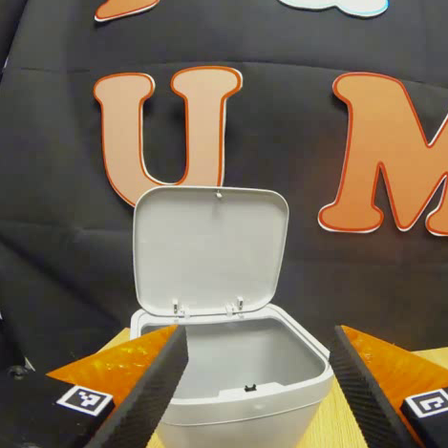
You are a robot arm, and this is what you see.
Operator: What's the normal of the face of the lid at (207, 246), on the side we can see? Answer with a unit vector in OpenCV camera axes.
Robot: x=0.27, y=0.29, z=-0.92
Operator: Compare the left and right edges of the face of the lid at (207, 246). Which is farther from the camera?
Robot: right
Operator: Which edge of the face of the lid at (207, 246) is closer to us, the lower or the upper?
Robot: upper
